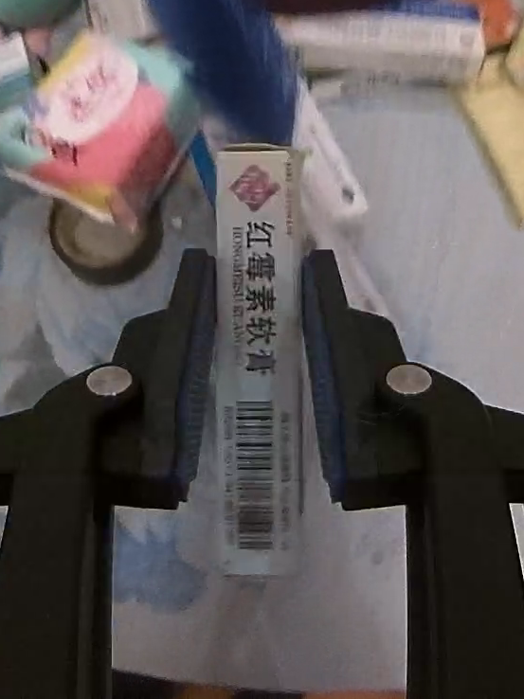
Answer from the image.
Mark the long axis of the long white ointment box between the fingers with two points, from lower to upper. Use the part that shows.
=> (259,578) and (260,144)
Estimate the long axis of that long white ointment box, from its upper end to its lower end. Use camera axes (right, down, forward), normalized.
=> x=0.00, y=0.99, z=0.12
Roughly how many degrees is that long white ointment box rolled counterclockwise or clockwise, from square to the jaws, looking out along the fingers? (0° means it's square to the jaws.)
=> 0 degrees
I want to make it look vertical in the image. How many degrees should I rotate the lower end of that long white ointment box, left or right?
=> 0 degrees
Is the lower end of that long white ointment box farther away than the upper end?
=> Yes
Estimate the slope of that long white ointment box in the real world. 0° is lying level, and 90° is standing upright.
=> 20 degrees
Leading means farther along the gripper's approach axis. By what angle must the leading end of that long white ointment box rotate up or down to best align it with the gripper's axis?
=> Turn it down by 59 degrees
